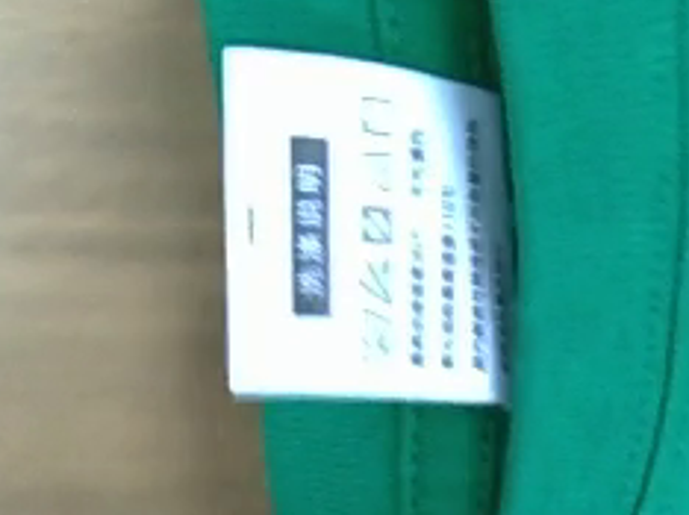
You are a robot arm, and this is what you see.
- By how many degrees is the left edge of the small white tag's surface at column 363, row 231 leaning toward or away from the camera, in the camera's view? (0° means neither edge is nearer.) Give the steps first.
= Normal (right, down, forward): x=0.34, y=-0.01, z=-0.94
Result: Toward by 21°.
